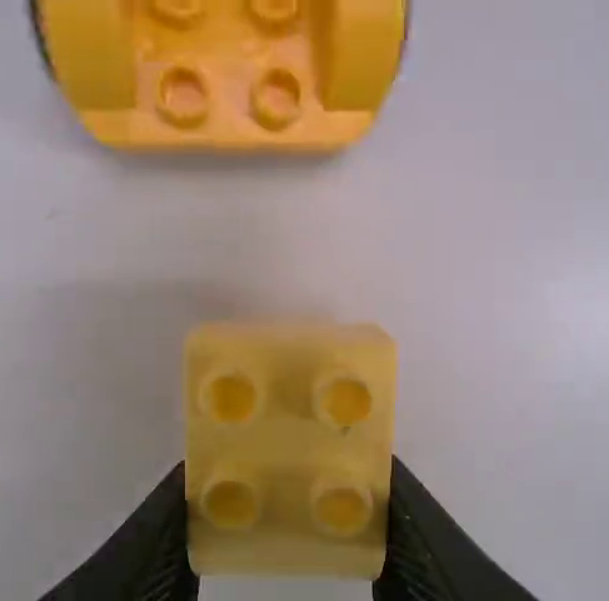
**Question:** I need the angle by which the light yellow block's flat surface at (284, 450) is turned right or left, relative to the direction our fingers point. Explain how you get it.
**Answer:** Normal (right, down, forward): x=0.00, y=0.10, z=-0.99
Fingers: x=-0.03, y=-0.43, z=0.90
Result: Left by 2 deg

